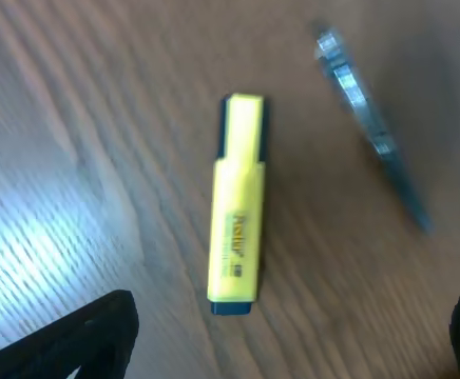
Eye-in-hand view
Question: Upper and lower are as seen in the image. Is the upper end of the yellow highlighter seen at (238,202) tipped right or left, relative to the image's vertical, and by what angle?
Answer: 4° right

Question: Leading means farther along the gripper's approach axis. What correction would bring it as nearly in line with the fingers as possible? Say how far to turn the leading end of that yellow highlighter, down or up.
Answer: Turn it 66° down

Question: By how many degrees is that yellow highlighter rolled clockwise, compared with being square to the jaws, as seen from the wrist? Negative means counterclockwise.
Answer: 4

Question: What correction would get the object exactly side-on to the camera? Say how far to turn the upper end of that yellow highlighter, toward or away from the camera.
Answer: Turn it 5° away from the camera

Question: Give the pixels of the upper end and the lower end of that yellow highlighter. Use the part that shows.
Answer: (245,94) and (231,314)

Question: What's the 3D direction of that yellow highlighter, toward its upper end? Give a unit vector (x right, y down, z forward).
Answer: (0.06, -1.00, -0.05)

